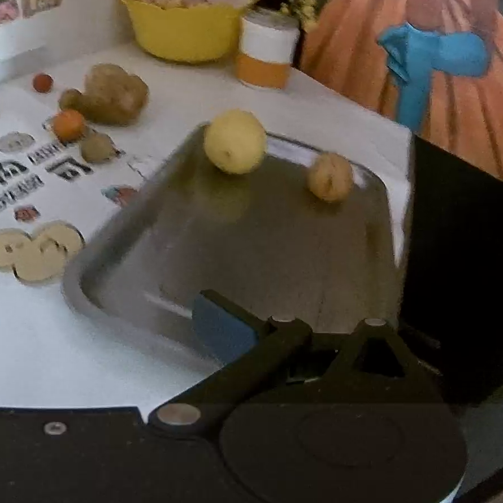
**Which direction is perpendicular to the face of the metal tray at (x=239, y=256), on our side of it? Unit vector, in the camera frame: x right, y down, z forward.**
[0.25, -0.74, -0.63]

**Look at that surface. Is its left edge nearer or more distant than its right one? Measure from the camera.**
nearer

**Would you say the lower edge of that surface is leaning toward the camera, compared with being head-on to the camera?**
yep

